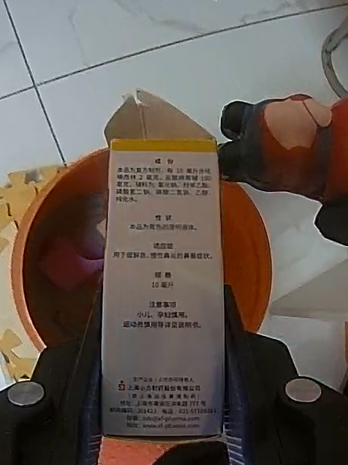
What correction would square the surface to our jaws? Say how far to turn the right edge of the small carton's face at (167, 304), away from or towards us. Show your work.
Normal (right, down, forward): x=0.02, y=-0.21, z=-0.98
Line between the fingertips: x=1.00, y=0.00, z=0.05
Result: turn it 1 deg away from us
